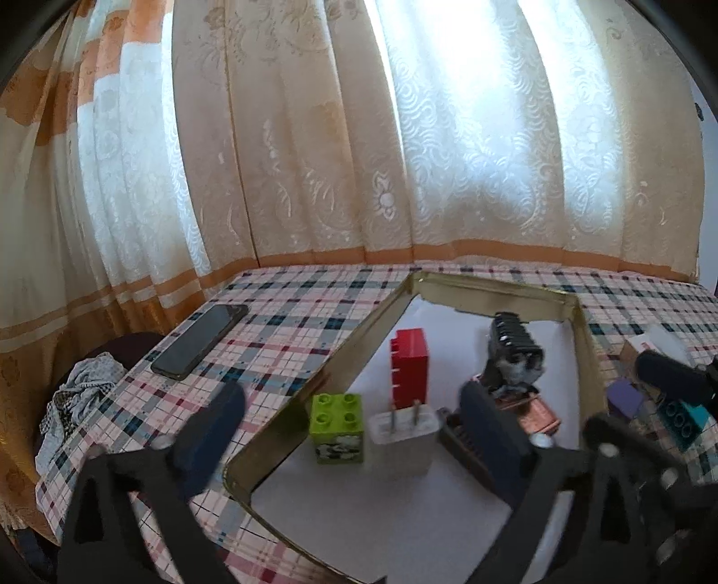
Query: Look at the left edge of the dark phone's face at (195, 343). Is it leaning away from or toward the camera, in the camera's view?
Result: away from the camera
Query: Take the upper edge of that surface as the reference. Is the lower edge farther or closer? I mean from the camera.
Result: closer
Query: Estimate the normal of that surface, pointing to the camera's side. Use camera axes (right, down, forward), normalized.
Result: (-0.12, -0.88, -0.45)
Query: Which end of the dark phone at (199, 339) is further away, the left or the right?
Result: the right end
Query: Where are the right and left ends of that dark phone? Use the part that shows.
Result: (241, 299) and (159, 380)
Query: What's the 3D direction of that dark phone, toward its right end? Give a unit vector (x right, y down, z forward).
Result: (0.24, -0.47, 0.85)
